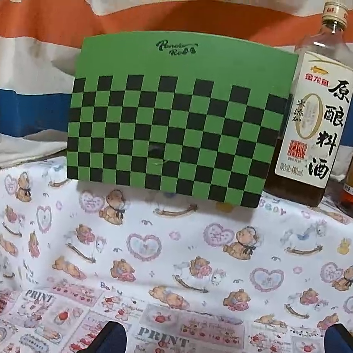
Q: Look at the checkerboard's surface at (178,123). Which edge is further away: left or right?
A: left
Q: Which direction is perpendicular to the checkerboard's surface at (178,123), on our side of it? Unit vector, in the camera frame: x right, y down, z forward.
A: (-0.20, 0.24, -0.95)
